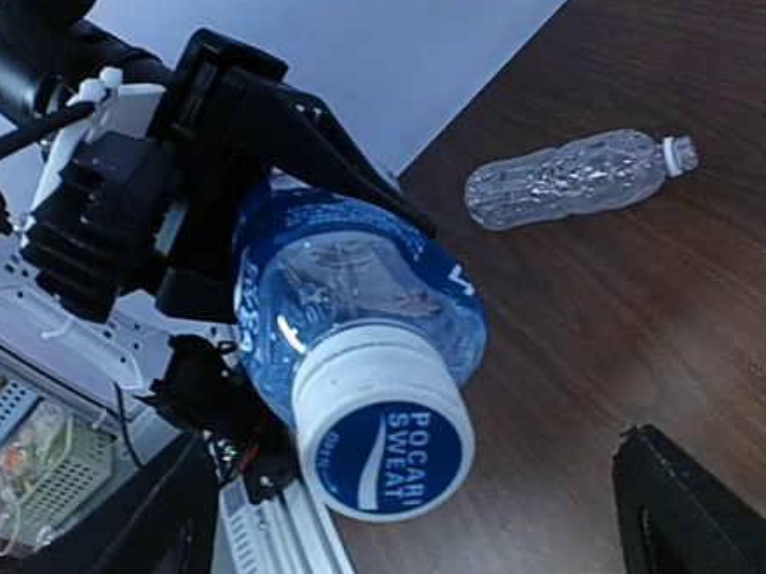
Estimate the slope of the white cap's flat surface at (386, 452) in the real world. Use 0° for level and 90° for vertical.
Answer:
72 degrees.
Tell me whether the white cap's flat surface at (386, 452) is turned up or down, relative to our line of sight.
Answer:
Down.
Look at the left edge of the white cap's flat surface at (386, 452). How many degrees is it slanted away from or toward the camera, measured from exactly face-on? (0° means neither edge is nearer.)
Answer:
8 degrees toward the camera.
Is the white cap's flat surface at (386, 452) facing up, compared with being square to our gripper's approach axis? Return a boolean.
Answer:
True
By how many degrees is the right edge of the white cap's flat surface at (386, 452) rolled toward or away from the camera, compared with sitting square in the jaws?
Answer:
9 degrees away from the camera.
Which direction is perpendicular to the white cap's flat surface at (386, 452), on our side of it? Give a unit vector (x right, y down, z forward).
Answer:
[0.11, 0.38, -0.92]
